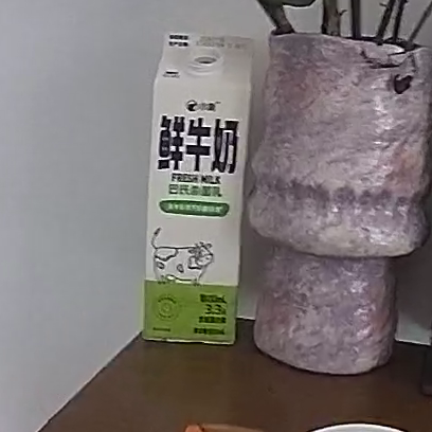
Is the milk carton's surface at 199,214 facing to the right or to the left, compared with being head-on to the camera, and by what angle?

5 degrees left

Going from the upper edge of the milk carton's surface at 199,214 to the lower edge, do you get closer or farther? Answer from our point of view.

Farther

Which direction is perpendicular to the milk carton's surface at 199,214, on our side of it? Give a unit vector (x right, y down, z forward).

[-0.06, 0.21, -0.98]

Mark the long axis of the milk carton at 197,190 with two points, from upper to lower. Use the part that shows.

208,36 and 190,345

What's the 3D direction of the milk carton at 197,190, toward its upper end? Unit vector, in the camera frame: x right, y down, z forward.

[0.05, -0.98, -0.21]

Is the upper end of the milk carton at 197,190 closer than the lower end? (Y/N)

Y

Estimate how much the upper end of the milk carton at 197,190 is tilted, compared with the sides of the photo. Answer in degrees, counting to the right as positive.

3

